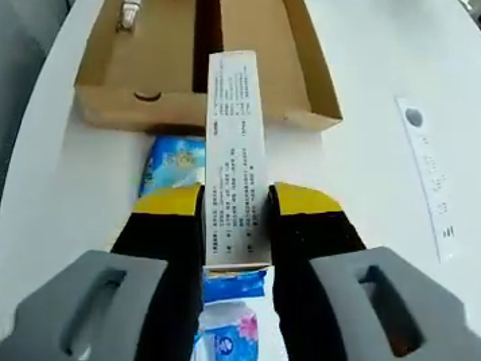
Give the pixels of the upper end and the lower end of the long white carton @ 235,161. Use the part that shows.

233,51 and 236,269

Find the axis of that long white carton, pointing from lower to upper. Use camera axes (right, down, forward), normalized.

(-0.02, -0.93, 0.36)

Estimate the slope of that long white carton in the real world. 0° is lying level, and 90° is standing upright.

4 degrees

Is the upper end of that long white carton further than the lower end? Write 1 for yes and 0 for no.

1

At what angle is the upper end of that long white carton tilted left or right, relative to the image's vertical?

1 degree left

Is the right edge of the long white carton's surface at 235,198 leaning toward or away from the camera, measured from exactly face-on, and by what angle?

3 degrees away

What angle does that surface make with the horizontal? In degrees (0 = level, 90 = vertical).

9 degrees

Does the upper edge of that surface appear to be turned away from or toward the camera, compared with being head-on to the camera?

away

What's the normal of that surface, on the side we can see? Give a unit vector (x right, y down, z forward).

(0.06, -0.38, -0.92)

